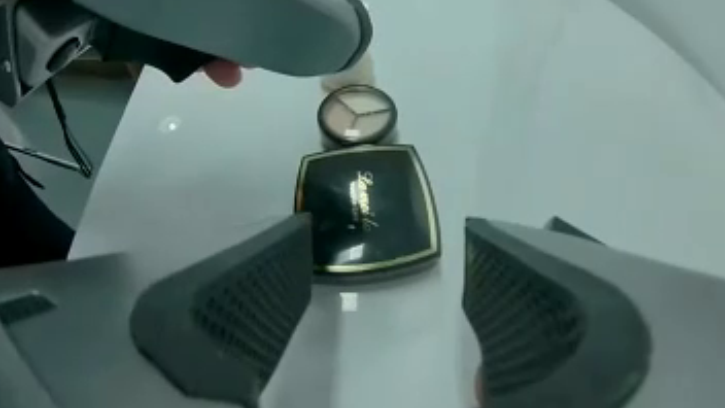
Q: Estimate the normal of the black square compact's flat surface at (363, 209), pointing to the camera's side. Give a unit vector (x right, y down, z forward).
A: (-0.06, -0.42, -0.91)
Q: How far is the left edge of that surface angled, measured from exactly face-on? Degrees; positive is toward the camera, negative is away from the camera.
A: -4
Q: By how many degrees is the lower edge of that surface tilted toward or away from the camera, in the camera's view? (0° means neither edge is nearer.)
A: 24 degrees toward
